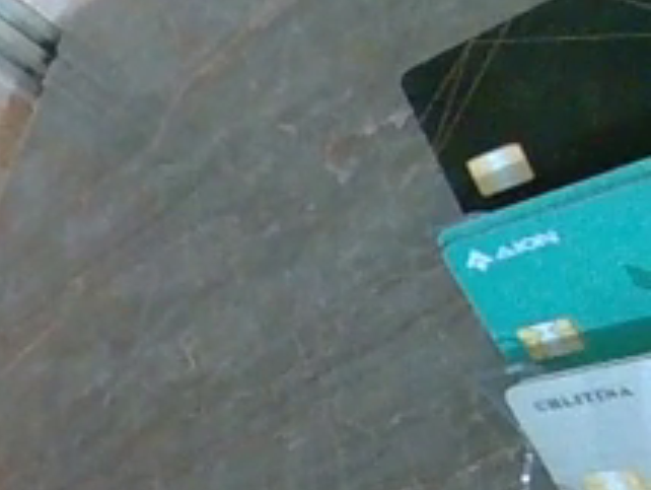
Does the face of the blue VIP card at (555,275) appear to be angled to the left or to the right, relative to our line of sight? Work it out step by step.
Normal (right, down, forward): x=-0.52, y=0.44, z=-0.73
Result: To the left
